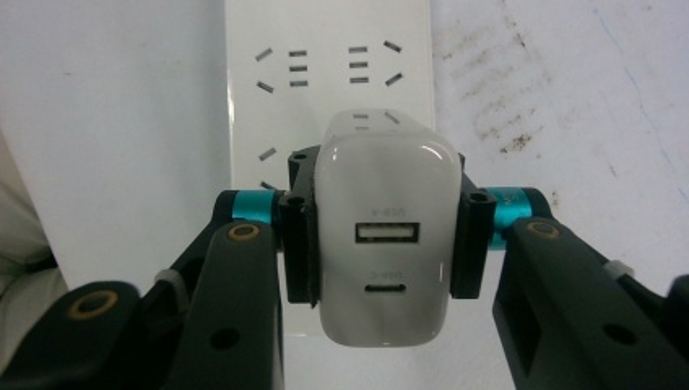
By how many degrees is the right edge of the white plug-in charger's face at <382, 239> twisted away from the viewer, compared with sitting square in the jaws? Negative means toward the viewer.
-1
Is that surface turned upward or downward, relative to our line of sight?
Down.
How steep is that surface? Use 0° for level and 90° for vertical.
19°.
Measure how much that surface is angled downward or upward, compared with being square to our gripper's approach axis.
1° down.
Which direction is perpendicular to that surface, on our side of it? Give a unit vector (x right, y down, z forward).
[-0.01, 0.33, -0.95]
